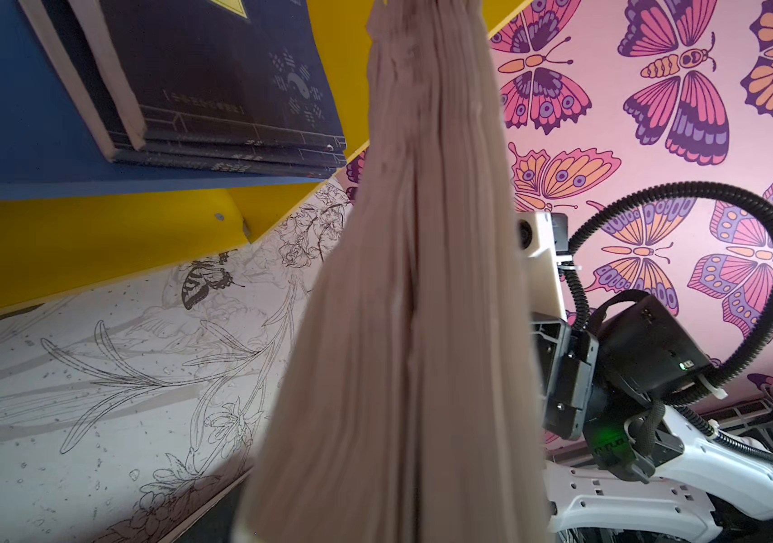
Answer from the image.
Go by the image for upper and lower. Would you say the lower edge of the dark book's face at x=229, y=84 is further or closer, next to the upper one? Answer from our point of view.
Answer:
Closer
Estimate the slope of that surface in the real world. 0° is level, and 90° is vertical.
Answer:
14 deg
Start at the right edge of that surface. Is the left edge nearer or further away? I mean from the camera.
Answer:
Nearer
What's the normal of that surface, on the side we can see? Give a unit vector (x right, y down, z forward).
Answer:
x=0.86, y=-0.24, z=-0.46
